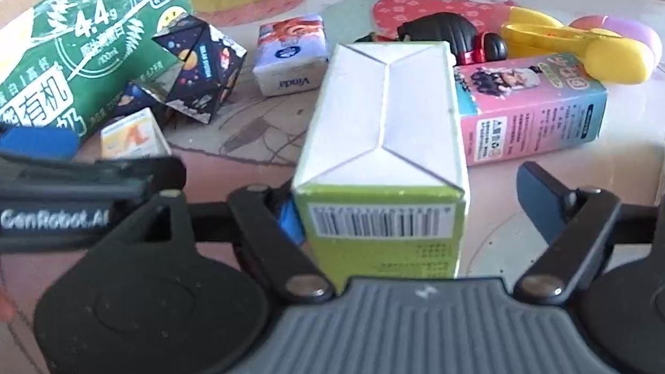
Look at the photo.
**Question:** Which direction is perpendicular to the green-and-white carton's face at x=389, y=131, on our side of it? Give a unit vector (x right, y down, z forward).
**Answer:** [-0.17, -0.65, -0.75]

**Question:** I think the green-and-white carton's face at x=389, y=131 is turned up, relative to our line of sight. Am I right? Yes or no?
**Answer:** yes

